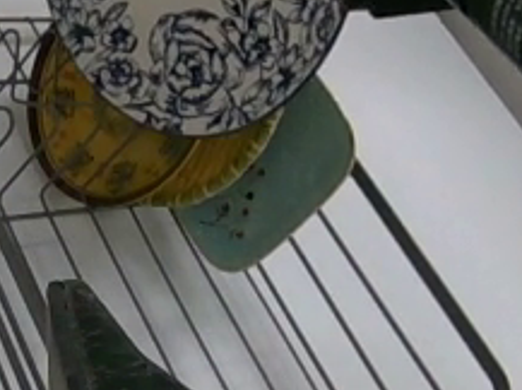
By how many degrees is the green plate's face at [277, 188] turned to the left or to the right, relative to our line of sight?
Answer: Left by 39°
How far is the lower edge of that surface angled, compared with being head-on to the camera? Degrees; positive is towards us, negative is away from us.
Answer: -1
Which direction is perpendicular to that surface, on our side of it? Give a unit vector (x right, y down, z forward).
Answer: x=-0.64, y=0.01, z=-0.77
